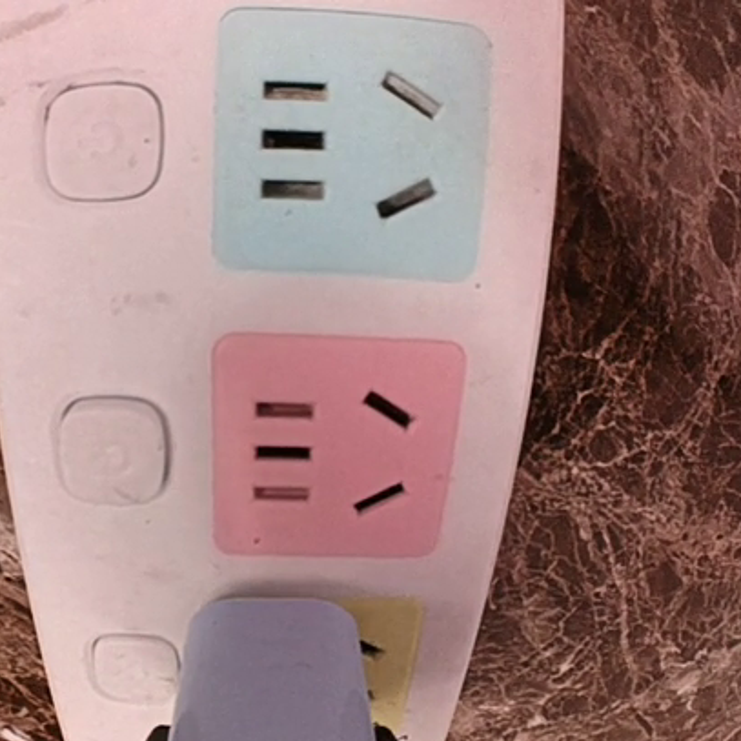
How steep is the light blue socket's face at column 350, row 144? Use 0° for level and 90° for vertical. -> 0 degrees.
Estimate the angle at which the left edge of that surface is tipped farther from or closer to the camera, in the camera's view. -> 7 degrees closer.
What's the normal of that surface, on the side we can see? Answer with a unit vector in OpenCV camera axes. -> (0.15, 0.29, -0.95)
